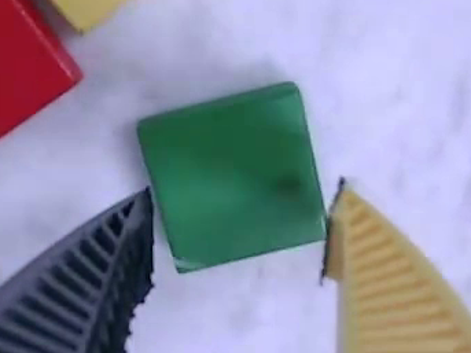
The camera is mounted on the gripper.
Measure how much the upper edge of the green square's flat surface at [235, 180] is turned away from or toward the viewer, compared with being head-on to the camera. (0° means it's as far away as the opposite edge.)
Toward by 20 degrees
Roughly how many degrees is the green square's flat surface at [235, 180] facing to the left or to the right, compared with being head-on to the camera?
Right by 5 degrees
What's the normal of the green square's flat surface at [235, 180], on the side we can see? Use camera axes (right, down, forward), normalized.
x=0.08, y=0.34, z=-0.94
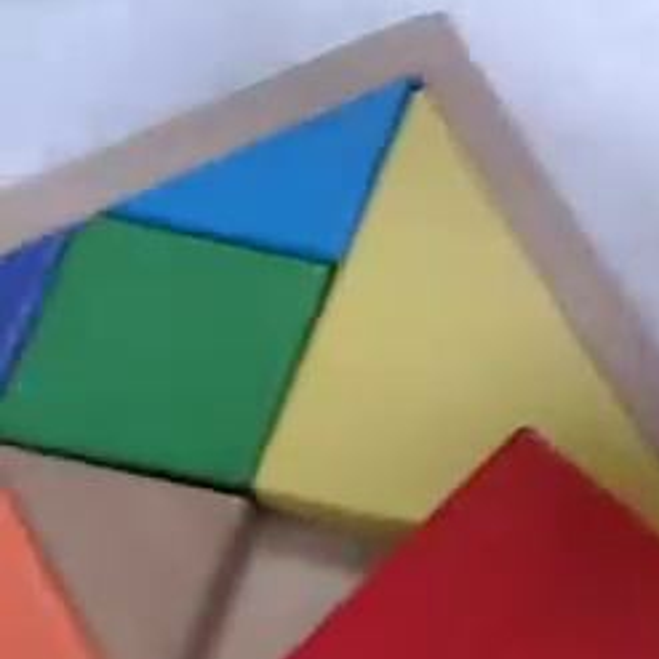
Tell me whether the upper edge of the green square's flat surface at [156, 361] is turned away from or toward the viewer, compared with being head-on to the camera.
Away
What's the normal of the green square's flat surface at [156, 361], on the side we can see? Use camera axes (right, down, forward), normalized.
x=-0.24, y=-0.44, z=-0.86
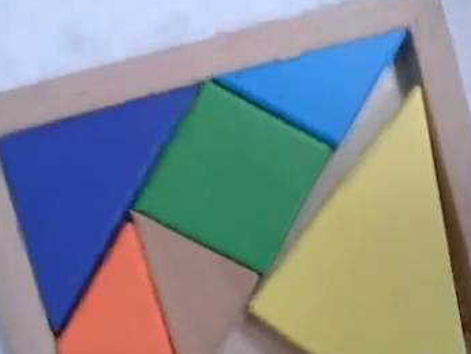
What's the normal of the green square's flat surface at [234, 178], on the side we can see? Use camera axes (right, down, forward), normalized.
x=0.08, y=-0.23, z=-0.97
